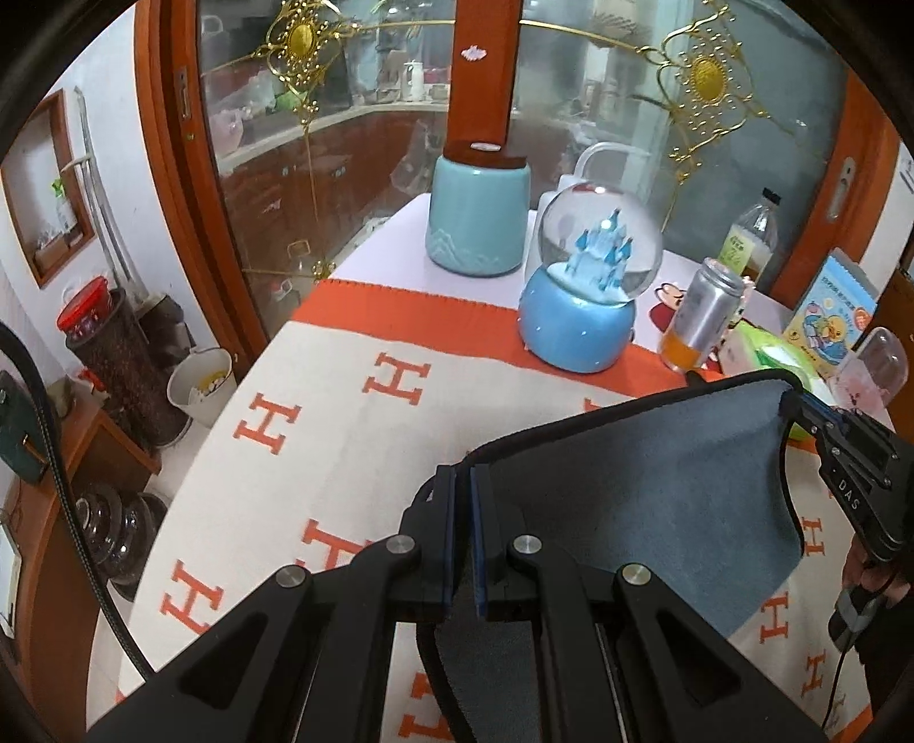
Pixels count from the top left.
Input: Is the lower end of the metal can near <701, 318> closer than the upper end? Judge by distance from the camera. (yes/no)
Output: no
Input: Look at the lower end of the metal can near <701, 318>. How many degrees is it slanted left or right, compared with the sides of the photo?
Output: left by 30°
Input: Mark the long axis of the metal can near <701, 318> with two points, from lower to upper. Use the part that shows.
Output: <671, 368> and <728, 267>
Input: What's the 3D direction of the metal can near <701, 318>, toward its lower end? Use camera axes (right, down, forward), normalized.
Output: x=-0.14, y=0.72, z=0.68
